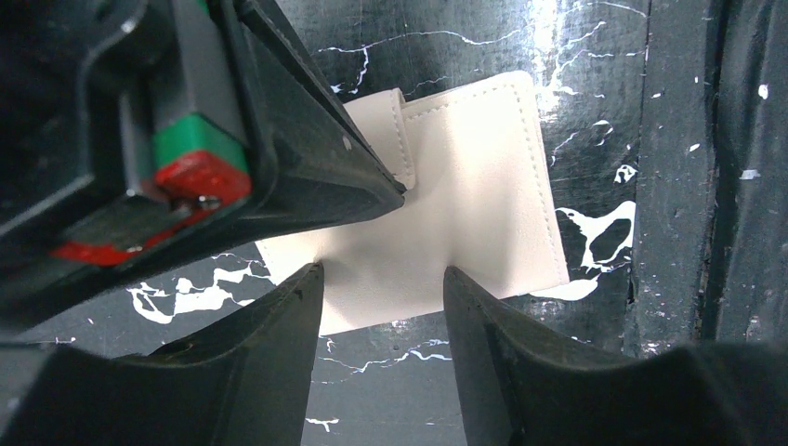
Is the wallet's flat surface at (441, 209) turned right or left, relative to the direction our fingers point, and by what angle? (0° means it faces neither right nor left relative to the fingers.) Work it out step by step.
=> Normal (right, down, forward): [-0.09, 0.36, -0.93]
Fingers: [-0.01, -0.76, 0.65]
Result: Left by 7 degrees
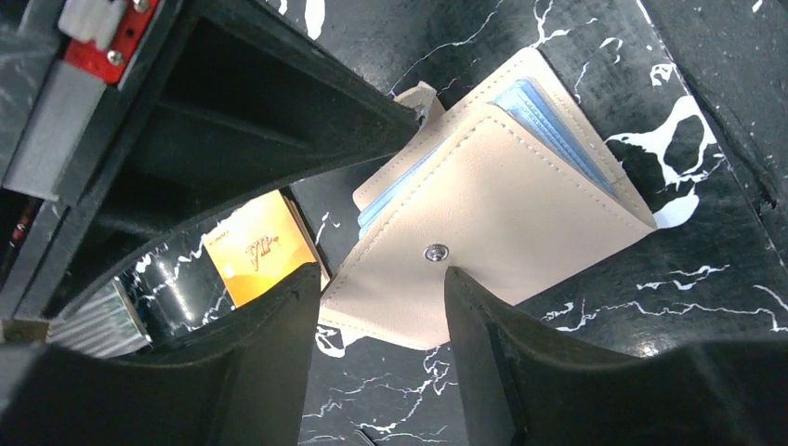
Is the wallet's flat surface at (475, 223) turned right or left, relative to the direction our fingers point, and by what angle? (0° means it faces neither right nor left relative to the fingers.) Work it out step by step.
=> Normal (right, down, forward): [-0.02, 0.59, -0.80]
Fingers: [-0.01, -0.76, 0.65]
Result: Left by 2 degrees
